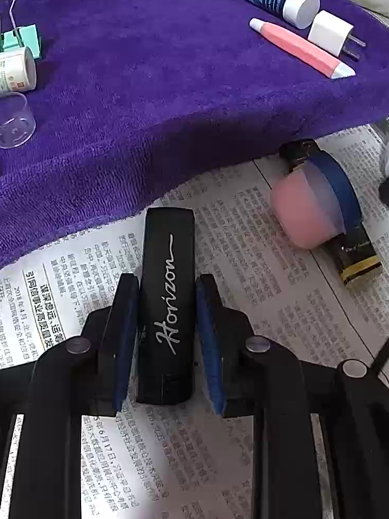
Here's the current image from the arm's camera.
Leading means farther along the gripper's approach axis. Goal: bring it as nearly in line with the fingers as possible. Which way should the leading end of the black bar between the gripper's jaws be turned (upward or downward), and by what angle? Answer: turn it 44 degrees downward
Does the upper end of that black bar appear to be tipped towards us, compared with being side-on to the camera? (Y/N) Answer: N
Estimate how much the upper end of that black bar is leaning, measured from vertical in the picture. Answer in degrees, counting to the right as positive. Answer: 2
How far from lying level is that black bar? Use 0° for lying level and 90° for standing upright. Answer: 2 degrees
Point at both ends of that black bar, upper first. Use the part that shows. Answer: 171,207 and 165,405
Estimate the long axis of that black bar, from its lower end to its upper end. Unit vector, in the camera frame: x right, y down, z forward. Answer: x=-0.01, y=-0.94, z=0.35
